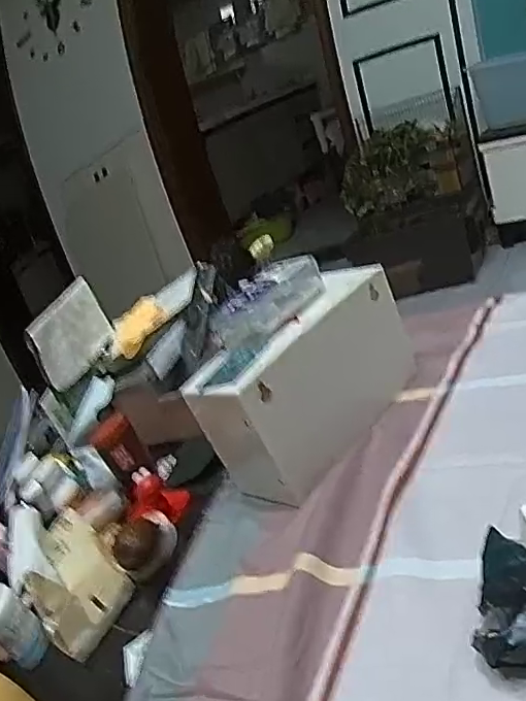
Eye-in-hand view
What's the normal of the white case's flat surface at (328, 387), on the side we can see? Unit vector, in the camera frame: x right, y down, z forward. [0.58, -0.01, -0.82]
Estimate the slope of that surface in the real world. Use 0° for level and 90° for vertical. 90°
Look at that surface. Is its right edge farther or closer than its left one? farther
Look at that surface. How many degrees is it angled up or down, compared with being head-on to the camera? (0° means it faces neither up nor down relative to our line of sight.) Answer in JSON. {"direction": "down", "degrees": 3}
